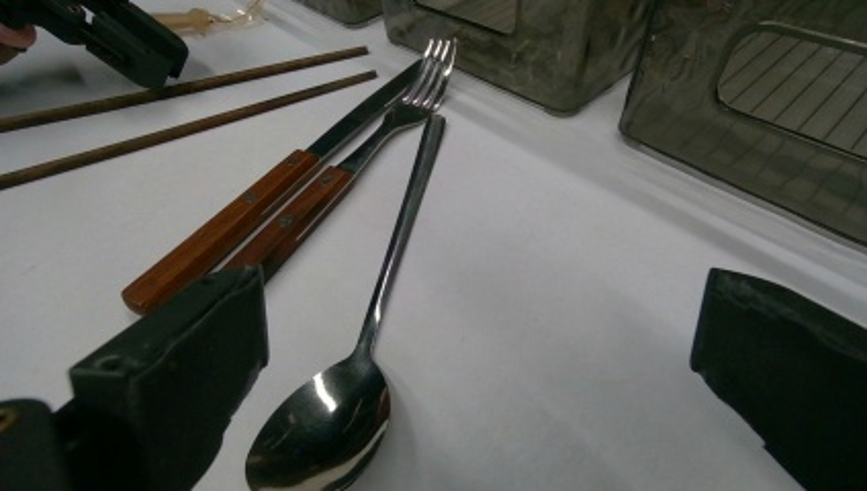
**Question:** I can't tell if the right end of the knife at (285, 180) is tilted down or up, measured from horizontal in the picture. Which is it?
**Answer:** up

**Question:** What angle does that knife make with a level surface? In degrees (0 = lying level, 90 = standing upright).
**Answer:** 3°

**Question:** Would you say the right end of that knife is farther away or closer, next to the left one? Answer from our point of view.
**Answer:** farther away

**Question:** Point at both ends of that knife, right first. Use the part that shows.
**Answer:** (422, 65) and (132, 309)

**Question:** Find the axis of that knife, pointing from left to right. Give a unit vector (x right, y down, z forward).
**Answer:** [0.50, -0.66, 0.56]

